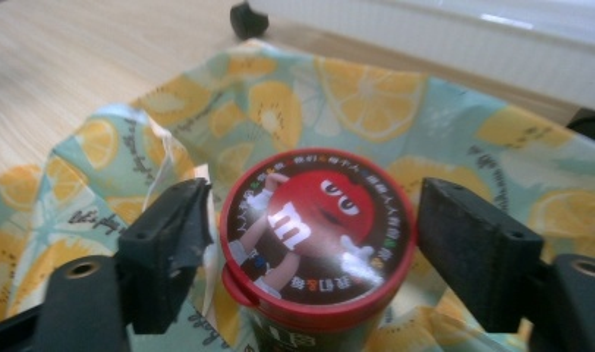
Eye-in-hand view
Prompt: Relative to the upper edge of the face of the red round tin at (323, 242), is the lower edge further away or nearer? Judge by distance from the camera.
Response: nearer

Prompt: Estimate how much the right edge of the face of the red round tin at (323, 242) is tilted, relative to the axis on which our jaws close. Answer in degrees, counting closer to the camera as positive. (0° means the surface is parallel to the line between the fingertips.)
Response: 5

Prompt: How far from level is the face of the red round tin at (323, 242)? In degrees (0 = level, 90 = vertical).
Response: 5 degrees

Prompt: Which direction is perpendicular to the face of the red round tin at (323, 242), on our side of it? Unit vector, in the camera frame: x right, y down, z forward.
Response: (-0.04, -0.58, -0.81)

